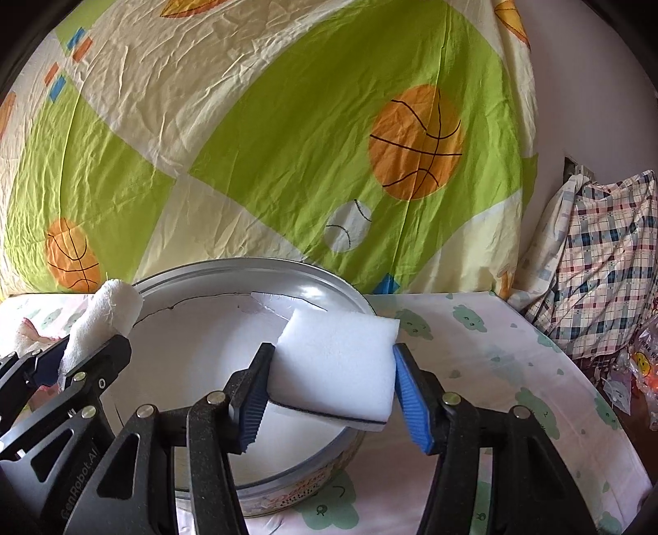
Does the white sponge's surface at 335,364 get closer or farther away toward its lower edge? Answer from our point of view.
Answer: closer
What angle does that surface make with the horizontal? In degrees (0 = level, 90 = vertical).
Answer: 20 degrees
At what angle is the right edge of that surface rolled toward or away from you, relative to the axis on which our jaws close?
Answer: toward by 1 degree
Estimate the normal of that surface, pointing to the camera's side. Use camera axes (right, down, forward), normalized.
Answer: [-0.03, -0.73, -0.68]
